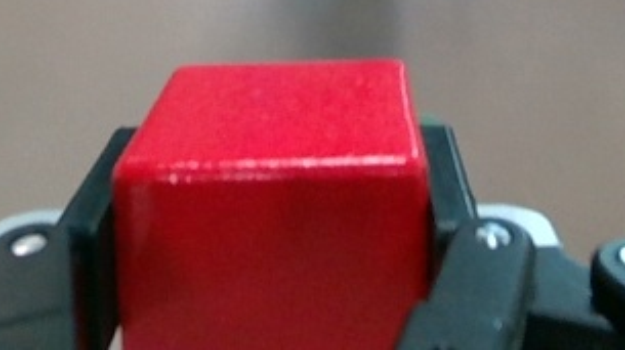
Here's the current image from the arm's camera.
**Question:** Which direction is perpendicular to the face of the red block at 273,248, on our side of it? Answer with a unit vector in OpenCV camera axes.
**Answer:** [-0.07, 0.42, -0.90]

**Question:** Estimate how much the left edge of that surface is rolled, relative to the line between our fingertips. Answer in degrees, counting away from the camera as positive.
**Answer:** 2

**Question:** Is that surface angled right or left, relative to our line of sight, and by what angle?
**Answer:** Left by 7°.

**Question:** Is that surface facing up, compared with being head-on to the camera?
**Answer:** No.

